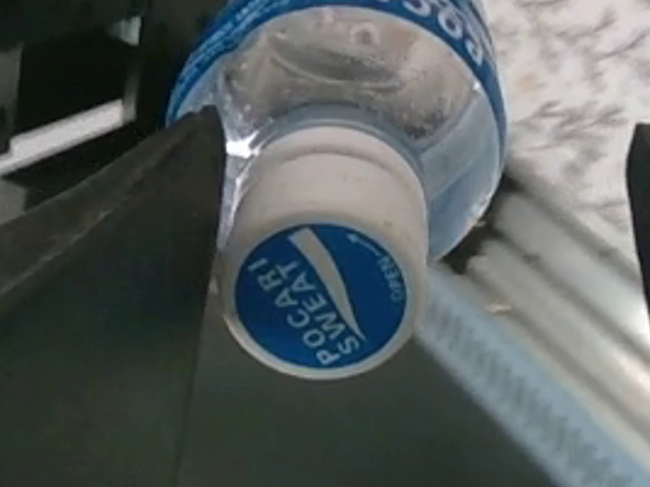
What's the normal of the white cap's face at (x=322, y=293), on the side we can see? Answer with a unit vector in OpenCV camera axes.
[-0.09, 0.51, -0.86]
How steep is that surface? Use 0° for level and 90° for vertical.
51°
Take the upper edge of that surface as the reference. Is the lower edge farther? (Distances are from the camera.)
Yep
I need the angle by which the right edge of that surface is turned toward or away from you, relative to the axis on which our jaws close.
1° away from me
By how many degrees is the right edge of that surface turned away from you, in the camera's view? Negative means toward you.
-6
